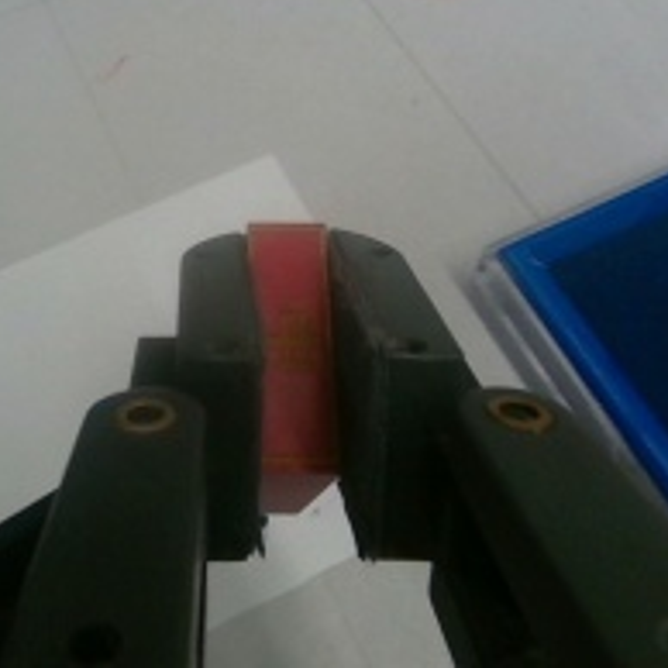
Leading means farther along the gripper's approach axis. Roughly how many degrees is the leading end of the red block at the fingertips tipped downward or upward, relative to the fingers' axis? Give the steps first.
Ends: upper (287, 224); lower (307, 511)
Axis, lower to upper (right, down, forward): [-0.08, -0.91, 0.41]
Fingers: [-0.15, -0.41, 0.90]
Result: 41 deg up
